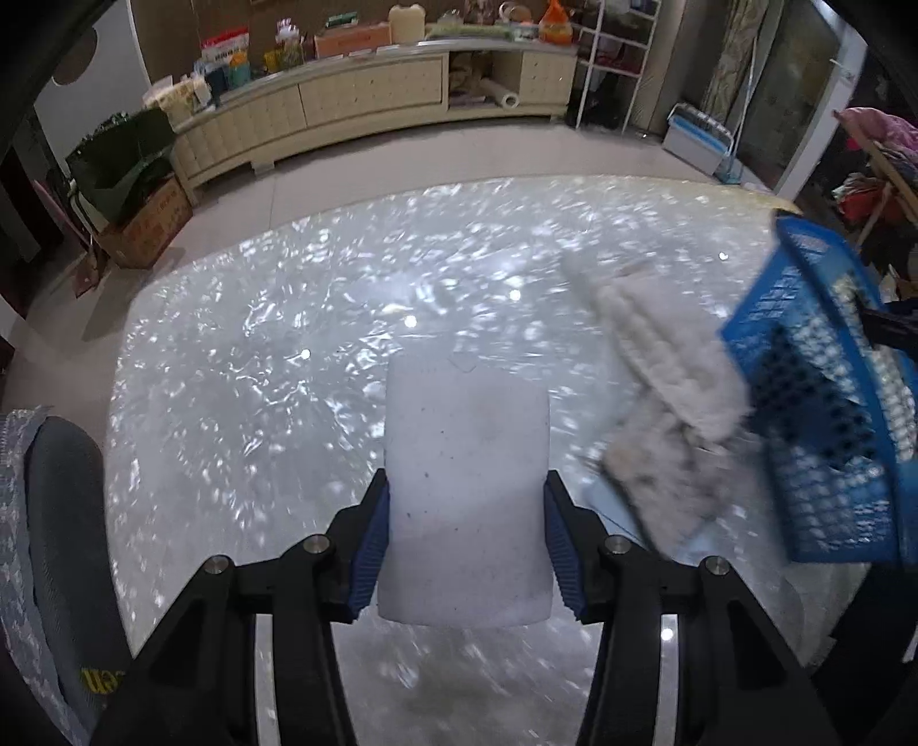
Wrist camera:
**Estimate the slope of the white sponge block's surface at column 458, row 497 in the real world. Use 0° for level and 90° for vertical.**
9°

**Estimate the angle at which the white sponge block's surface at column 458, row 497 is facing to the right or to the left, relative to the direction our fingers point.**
To the right by 2°

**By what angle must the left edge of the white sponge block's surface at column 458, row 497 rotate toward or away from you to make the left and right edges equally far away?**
Turn it away from me by 2°

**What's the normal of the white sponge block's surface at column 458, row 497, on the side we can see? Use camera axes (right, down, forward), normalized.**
(0.03, -0.31, -0.95)

